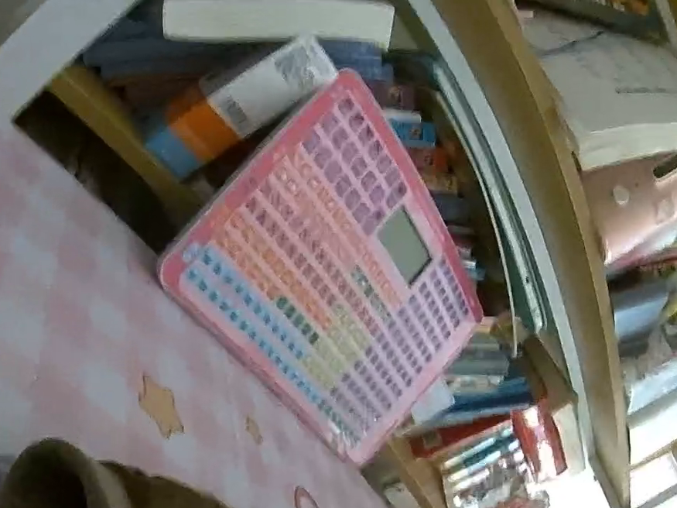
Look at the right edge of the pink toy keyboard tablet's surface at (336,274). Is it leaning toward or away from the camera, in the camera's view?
away
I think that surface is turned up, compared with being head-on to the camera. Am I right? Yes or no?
no
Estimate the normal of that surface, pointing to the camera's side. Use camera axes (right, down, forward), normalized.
(0.63, 0.28, -0.72)
